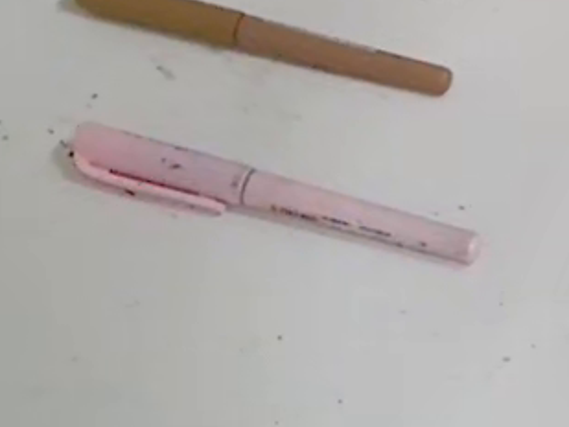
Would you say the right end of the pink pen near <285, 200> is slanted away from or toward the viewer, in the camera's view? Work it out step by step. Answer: Ends: right <478, 247>; left <67, 149>
Axis, left to right (right, down, forward): (0.94, 0.25, -0.23)
Result: Toward the viewer.
